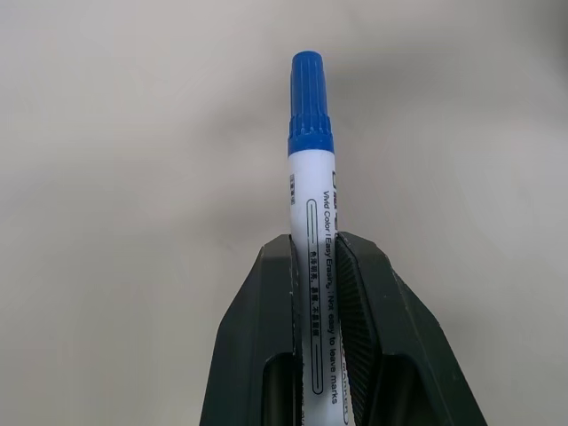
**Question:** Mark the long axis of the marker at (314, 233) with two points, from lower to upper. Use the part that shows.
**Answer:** (326, 425) and (303, 51)

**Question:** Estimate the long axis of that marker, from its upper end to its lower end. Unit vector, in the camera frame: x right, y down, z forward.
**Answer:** x=0.04, y=0.98, z=-0.19

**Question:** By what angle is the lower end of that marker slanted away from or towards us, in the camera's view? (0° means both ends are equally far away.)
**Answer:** Towards by 9 degrees

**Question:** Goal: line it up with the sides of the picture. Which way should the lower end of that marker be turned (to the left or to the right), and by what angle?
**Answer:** Turn it left by 3 degrees

